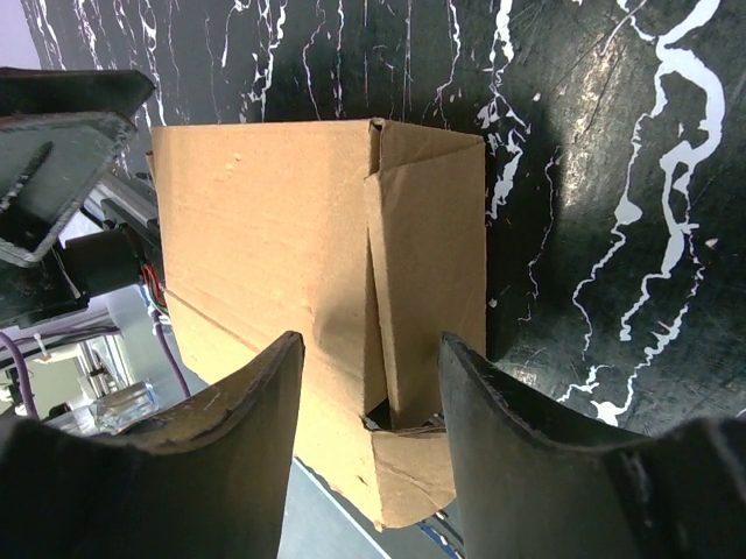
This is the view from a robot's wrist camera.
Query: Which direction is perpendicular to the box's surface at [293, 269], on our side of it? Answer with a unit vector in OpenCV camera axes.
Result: [-0.73, 0.21, -0.65]
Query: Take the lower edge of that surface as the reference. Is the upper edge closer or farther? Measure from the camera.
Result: Closer.
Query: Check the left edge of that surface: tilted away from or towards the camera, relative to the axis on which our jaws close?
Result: Away from the camera.
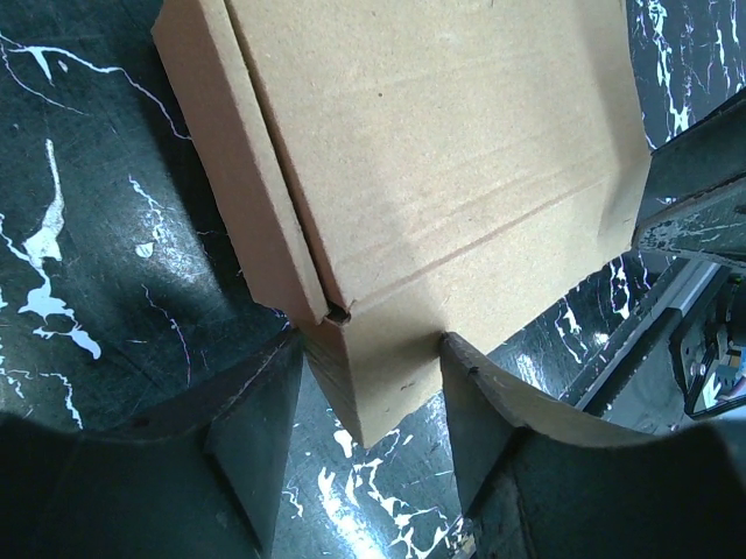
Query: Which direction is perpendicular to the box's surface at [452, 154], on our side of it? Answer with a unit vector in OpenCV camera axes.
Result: [0.55, 0.03, -0.83]
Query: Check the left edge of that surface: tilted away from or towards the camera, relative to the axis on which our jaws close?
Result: Towards the camera.
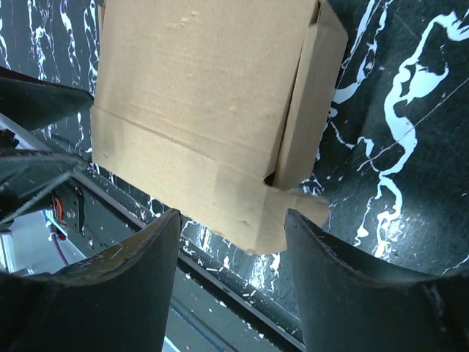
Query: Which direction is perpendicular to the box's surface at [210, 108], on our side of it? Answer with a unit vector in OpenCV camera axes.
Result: [-0.57, 0.14, -0.81]
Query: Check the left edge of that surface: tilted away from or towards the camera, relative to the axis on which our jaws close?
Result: Away from the camera.
